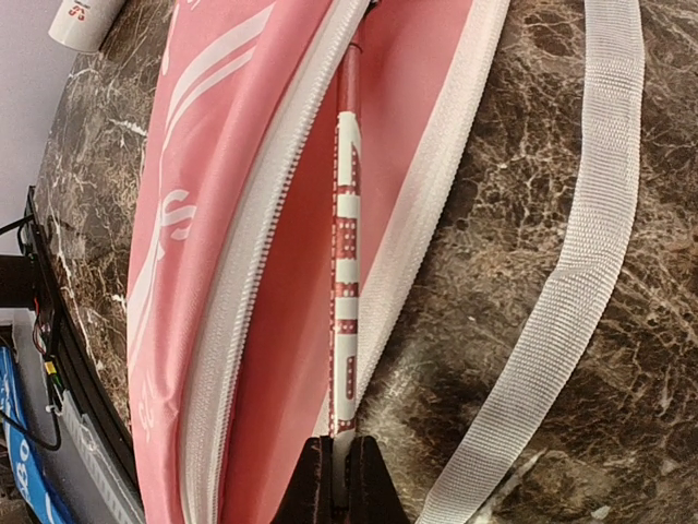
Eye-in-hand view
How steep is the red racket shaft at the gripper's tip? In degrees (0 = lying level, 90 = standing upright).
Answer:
2°.
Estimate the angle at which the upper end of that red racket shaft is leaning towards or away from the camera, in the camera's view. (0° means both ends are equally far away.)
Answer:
Away by 7°.
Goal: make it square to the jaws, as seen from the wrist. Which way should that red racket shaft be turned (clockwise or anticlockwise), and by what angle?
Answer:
Turn it anticlockwise by 2°.
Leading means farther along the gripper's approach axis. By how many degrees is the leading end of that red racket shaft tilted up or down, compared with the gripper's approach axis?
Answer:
Up by 59°.
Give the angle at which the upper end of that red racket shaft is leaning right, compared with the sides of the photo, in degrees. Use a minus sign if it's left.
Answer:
1
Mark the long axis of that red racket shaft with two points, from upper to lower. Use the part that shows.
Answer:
(349,27) and (340,507)
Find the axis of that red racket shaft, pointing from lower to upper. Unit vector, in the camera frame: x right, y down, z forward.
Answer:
[0.02, -1.00, 0.09]
